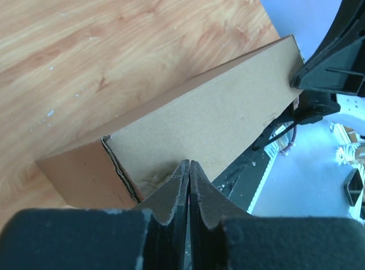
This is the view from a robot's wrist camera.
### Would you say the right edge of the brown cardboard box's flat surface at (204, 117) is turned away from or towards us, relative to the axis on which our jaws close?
away from us

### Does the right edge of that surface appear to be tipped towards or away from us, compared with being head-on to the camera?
away from us

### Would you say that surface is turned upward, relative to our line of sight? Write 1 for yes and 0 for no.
1

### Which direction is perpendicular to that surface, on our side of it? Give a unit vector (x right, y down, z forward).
x=0.58, y=-0.21, z=-0.79

